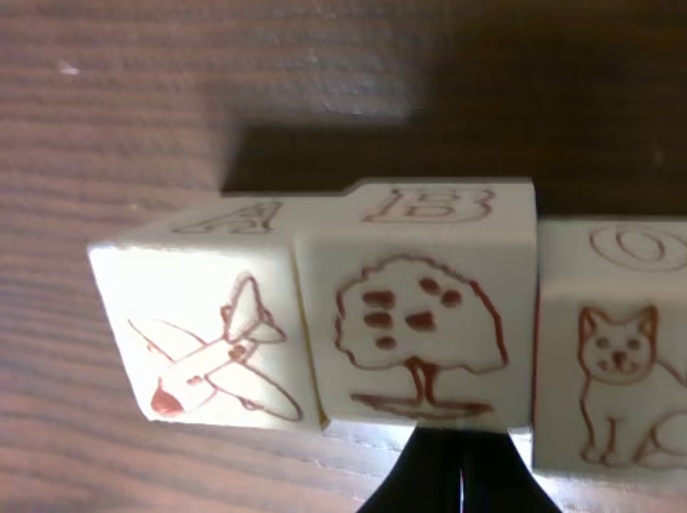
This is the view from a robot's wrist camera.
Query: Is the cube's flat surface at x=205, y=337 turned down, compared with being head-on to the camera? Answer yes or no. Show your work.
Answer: Normal (right, down, forward): x=-0.32, y=0.35, z=-0.88
Result: yes
